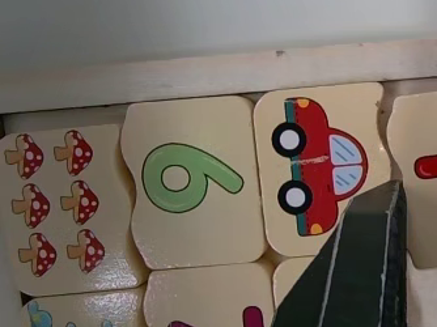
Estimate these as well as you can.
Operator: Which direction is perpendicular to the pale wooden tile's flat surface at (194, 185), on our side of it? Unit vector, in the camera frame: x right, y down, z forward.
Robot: [-0.36, 0.07, -0.93]
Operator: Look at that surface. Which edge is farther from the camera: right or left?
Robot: Left
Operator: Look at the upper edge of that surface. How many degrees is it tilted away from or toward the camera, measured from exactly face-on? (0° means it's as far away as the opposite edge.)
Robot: Toward by 7 degrees
